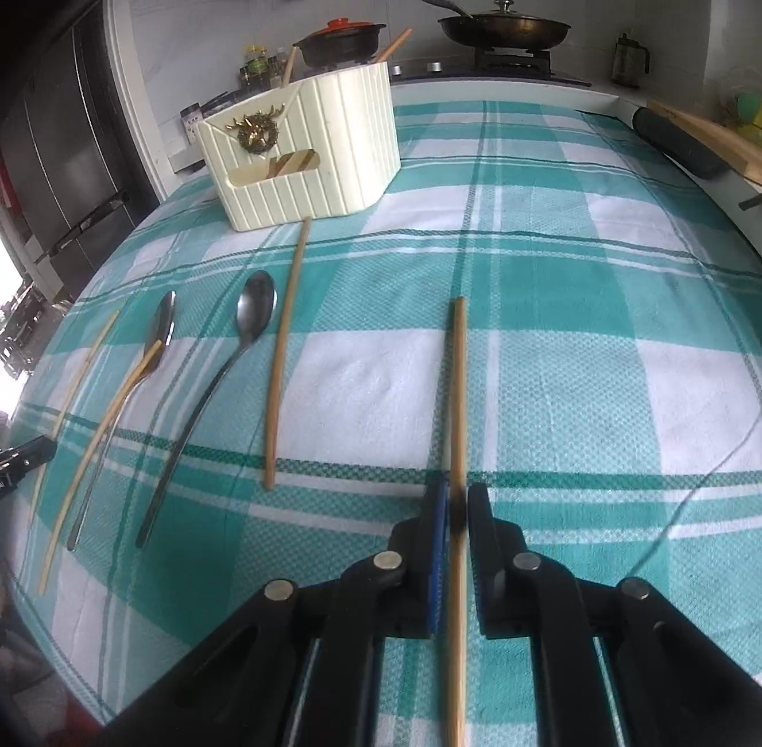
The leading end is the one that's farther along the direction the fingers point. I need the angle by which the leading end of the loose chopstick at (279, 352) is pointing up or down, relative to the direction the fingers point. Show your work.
Ends: upper (308, 217); lower (269, 490)
Axis, lower to upper (right, down, forward): (-0.08, -0.79, 0.61)
Fingers: (0.20, -0.19, 0.96)
Result: 42° up.
